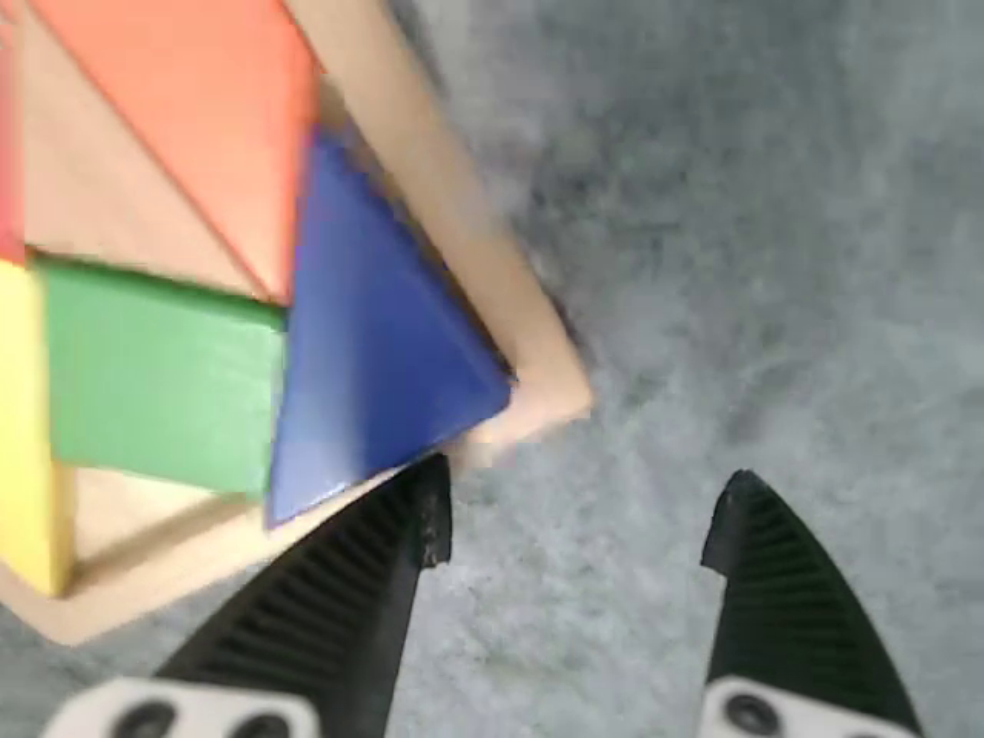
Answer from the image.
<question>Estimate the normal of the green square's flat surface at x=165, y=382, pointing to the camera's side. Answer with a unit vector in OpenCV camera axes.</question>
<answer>x=-0.02, y=0.48, z=-0.87</answer>
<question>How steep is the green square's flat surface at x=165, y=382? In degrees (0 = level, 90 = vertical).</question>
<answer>0 deg</answer>
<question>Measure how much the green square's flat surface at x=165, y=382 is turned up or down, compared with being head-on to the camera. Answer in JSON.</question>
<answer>{"direction": "down", "degrees": 33}</answer>
